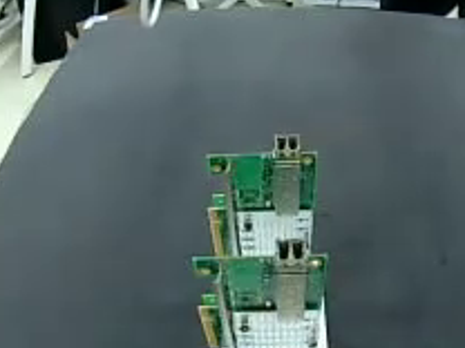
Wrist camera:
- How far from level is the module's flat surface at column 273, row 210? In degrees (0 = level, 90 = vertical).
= 87 deg.
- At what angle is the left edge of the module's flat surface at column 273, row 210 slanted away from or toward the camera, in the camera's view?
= Away from the camera by 4 deg.
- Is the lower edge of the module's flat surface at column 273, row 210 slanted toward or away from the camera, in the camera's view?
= Away from the camera.
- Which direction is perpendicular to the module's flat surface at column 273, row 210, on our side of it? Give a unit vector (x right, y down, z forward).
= x=-0.11, y=0.64, z=-0.76
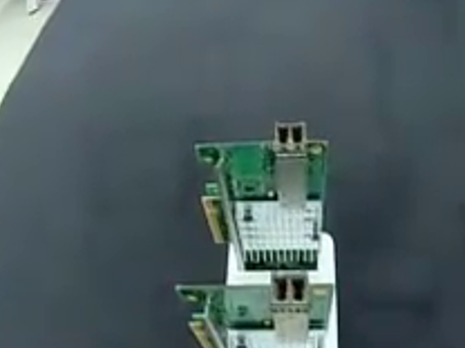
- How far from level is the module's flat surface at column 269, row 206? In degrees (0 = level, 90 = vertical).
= 87 deg.
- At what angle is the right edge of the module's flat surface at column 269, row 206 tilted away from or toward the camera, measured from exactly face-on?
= Toward the camera by 7 deg.
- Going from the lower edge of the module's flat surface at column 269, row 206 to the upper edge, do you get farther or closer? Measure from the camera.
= Closer.
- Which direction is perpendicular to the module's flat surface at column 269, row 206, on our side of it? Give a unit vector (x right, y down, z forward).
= x=-0.12, y=0.76, z=-0.64
